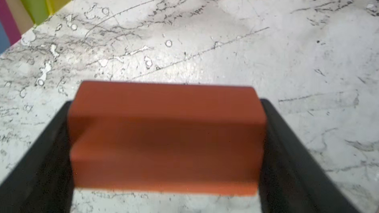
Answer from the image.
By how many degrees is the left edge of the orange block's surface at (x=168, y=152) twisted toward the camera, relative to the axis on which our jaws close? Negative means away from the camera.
-1

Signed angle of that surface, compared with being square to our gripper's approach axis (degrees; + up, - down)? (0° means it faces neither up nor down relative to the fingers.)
14

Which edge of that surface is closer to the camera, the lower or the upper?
upper

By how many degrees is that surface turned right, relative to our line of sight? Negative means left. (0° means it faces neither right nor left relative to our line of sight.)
0

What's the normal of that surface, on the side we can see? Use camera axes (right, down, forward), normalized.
[0.06, 0.63, -0.77]

